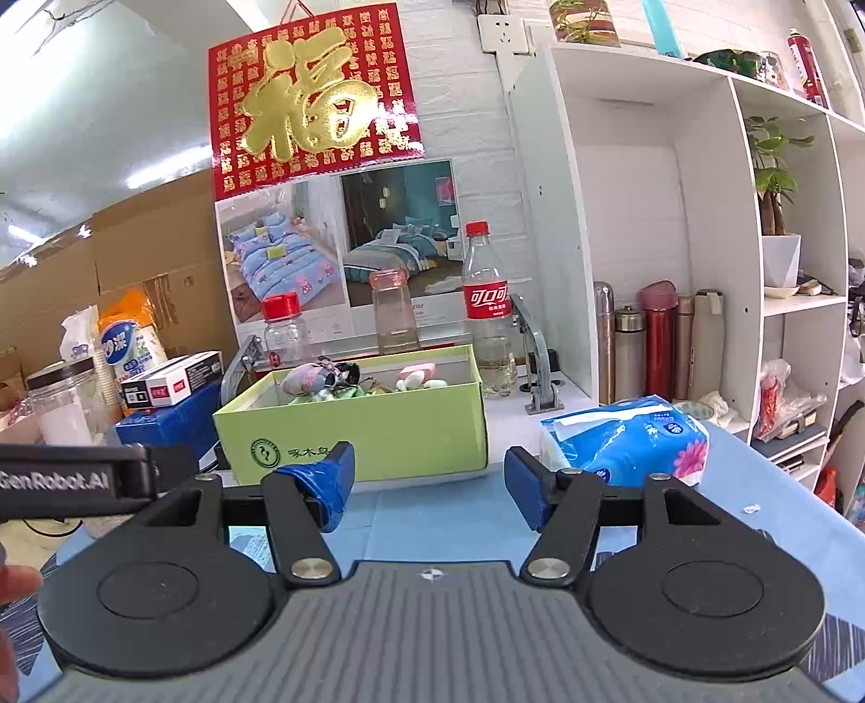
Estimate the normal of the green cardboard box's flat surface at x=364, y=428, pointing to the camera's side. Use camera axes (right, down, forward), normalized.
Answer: (-0.04, 0.25, -0.97)
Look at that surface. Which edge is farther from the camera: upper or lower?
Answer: Lower.
